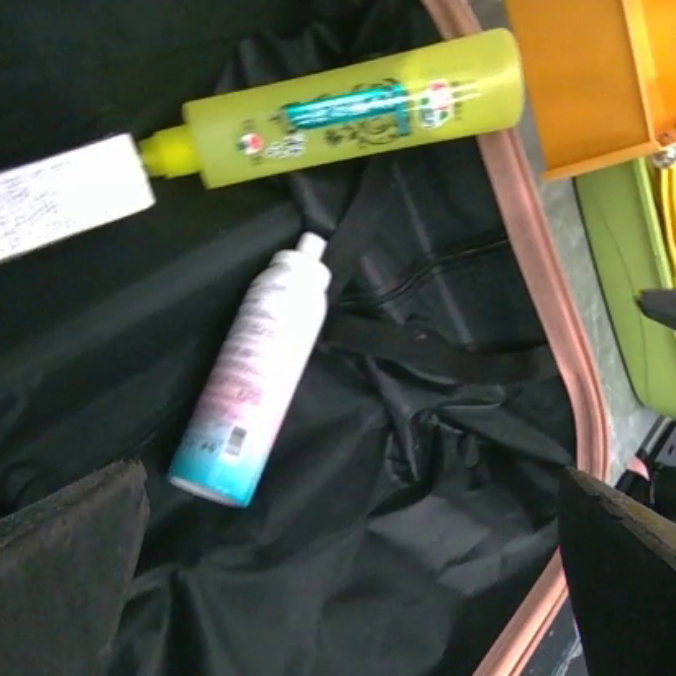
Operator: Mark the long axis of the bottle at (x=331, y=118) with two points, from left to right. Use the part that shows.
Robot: (x=143, y=160) and (x=522, y=76)
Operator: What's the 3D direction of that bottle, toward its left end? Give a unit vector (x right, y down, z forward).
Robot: x=-0.97, y=0.23, z=-0.02
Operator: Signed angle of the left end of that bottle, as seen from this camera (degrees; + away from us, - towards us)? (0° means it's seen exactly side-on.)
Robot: -5
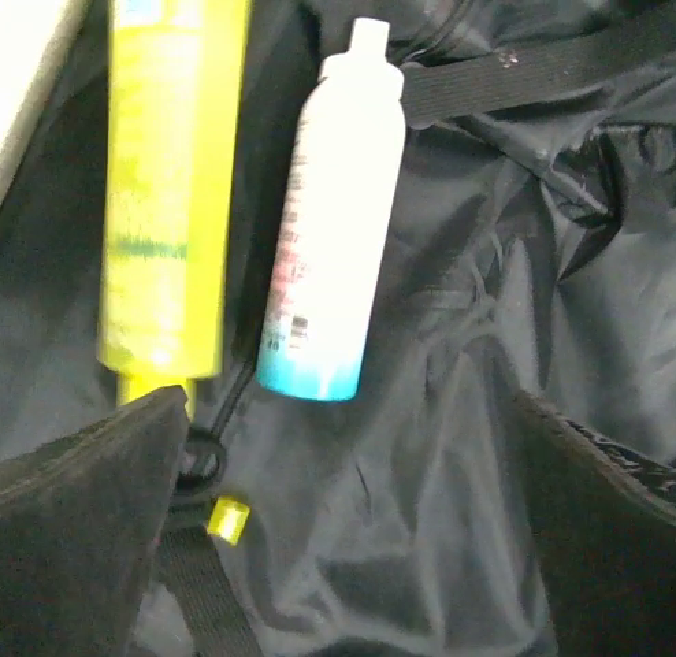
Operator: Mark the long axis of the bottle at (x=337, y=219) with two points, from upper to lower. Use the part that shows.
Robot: (x=371, y=19) and (x=307, y=399)
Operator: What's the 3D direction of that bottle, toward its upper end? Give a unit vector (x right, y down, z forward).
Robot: x=0.17, y=-0.99, z=-0.04
